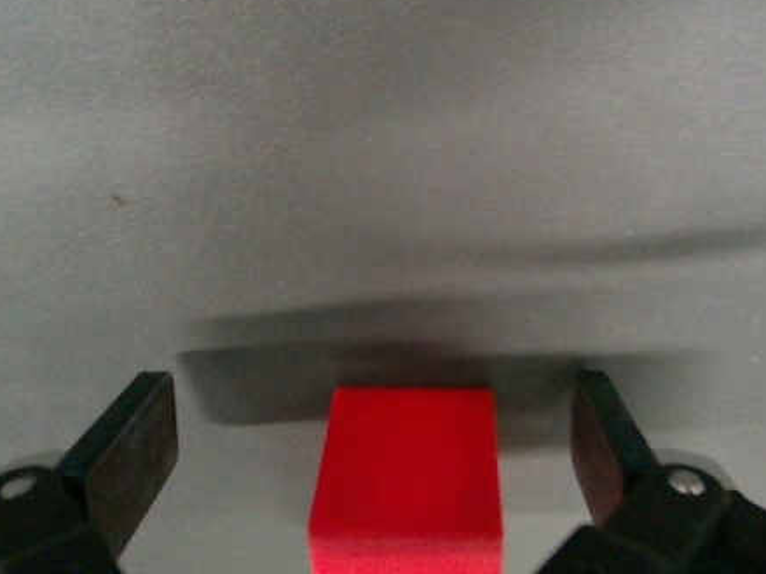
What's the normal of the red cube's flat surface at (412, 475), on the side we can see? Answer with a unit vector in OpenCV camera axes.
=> x=-0.06, y=-0.77, z=-0.63
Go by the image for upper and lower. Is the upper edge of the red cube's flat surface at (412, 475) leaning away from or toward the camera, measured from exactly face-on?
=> away
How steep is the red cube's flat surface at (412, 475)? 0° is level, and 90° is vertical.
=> 85 degrees
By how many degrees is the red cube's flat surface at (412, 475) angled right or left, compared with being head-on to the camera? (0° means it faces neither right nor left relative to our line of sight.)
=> 2 degrees left
